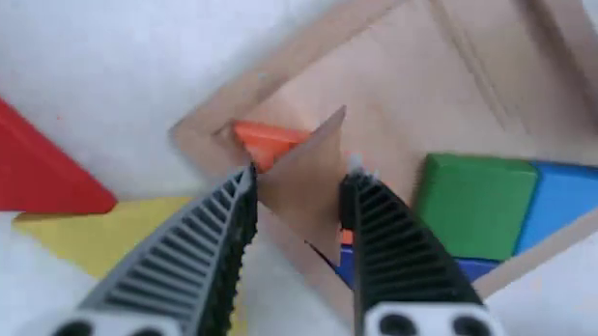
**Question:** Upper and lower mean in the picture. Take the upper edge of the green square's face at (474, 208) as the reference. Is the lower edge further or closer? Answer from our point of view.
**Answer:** further

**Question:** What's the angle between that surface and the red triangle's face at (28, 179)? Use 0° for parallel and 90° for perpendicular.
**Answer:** 1°

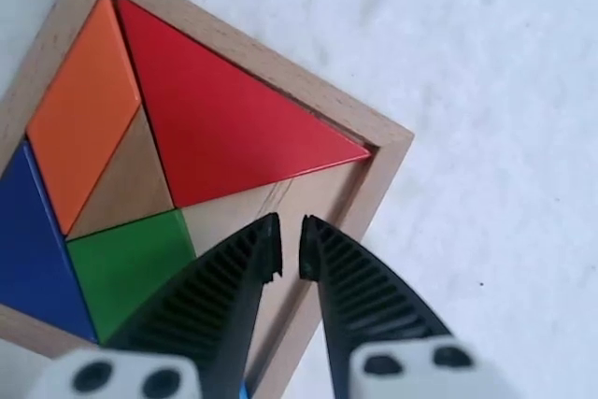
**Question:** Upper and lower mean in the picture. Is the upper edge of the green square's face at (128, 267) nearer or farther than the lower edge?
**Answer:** nearer

